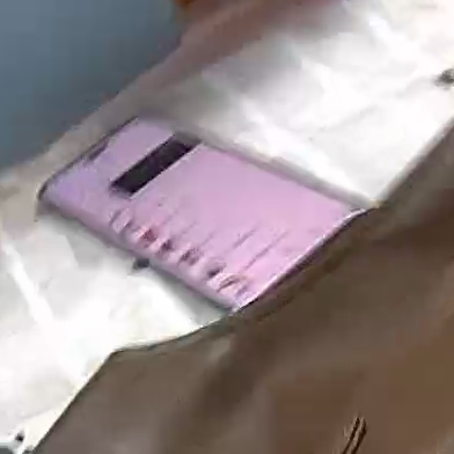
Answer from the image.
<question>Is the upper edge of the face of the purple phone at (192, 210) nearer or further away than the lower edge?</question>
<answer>further away</answer>
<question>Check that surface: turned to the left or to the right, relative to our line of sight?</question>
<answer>to the left</answer>
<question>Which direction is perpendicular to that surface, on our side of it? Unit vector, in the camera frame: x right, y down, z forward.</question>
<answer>[-0.26, -0.74, -0.62]</answer>
